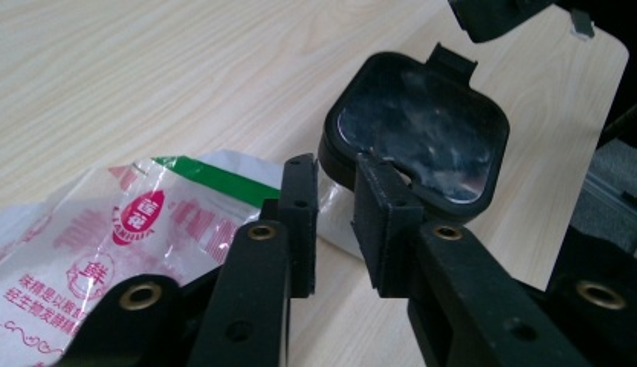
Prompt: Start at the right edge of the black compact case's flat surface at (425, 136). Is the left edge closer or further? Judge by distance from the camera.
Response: closer

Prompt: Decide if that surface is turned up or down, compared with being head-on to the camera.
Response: up

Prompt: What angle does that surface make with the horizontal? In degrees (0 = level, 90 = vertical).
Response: 0°

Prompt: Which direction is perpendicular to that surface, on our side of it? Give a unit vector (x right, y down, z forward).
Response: x=0.17, y=-0.48, z=-0.86

